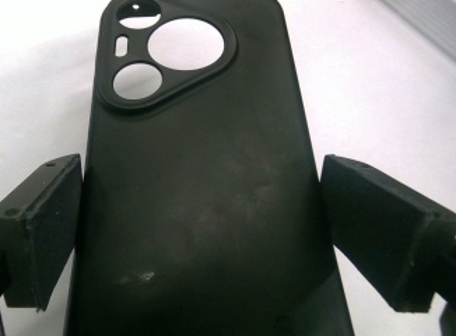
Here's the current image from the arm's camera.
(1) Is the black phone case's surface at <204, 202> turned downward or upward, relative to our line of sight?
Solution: upward
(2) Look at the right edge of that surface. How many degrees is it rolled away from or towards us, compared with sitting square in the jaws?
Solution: towards us by 3°
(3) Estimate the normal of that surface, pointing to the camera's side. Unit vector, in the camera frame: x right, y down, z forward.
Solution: [0.13, -0.37, -0.92]
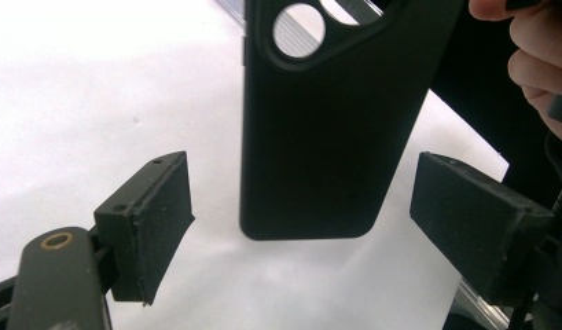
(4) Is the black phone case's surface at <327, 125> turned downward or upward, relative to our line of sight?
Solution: downward
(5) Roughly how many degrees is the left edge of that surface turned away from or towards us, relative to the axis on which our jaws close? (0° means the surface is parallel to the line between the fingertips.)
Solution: towards us by 5°
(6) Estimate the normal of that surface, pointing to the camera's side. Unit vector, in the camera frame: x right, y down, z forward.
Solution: [0.11, 0.58, -0.80]
